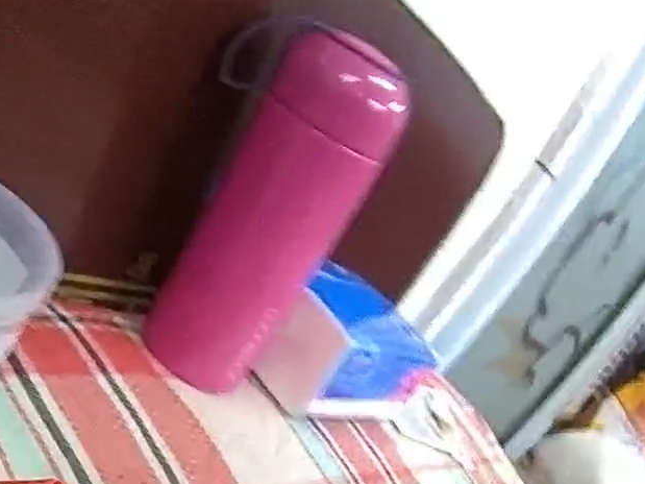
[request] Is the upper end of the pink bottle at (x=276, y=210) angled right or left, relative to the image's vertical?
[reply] Right
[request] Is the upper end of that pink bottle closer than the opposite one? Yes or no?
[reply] Yes
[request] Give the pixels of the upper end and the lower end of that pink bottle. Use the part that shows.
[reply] (x=365, y=43) and (x=177, y=376)
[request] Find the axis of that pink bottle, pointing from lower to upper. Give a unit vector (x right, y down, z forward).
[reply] (0.53, -0.80, -0.29)
